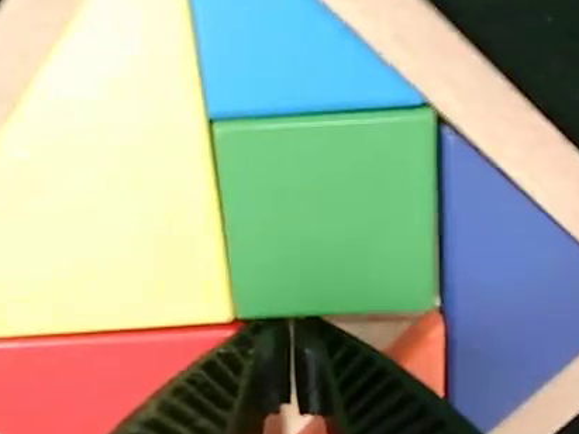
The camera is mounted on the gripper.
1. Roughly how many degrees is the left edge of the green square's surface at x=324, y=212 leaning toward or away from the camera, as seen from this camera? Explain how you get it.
Normal (right, down, forward): (-0.05, 0.34, -0.94)
Result: 0 deg
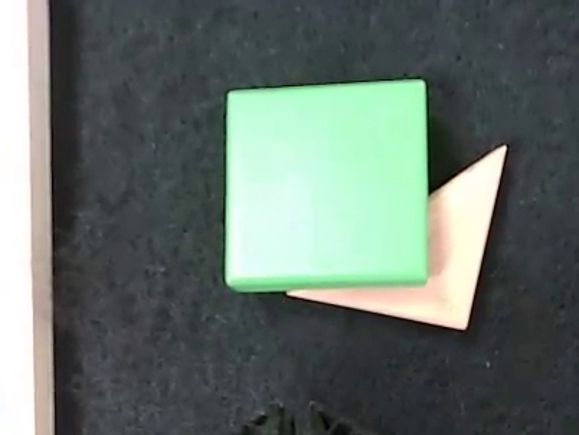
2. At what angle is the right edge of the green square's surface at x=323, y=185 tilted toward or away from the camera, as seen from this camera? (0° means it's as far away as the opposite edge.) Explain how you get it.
Normal (right, down, forward): (-0.17, -0.22, -0.96)
Result: toward the camera by 7 deg
